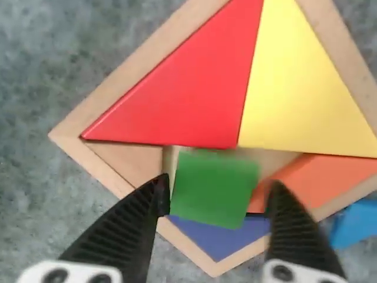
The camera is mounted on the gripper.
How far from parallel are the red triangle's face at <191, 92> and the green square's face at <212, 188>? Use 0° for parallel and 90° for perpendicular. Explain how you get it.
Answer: Normal (right, down, forward): (-0.01, 0.45, -0.89)
Other normal: (-0.04, 0.40, -0.92)
Result: 4 degrees
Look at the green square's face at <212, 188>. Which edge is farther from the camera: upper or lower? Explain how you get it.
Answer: Normal (right, down, forward): (-0.04, 0.40, -0.92)
Result: lower
